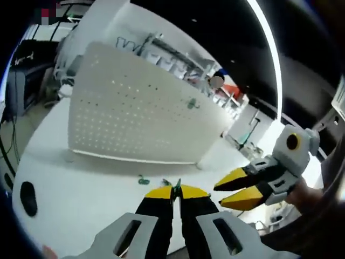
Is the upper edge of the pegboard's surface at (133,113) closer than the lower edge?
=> yes
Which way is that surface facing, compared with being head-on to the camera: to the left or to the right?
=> right
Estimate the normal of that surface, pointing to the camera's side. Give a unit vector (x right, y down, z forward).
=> (0.42, 0.55, -0.72)
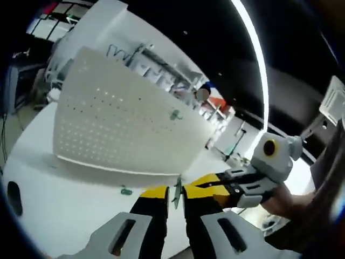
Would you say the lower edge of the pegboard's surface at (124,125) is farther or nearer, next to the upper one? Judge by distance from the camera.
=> farther
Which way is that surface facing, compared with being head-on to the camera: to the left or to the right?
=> right
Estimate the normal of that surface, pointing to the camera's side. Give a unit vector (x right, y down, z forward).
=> (0.50, 0.48, -0.72)
